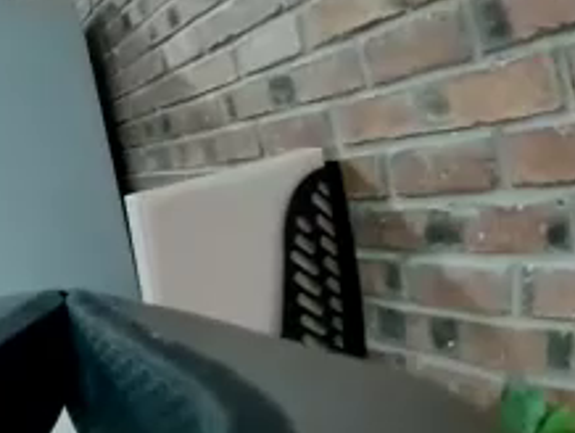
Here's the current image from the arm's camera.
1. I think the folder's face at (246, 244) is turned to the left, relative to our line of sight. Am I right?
Nope
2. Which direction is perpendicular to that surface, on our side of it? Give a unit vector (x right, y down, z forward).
x=0.59, y=0.02, z=-0.81
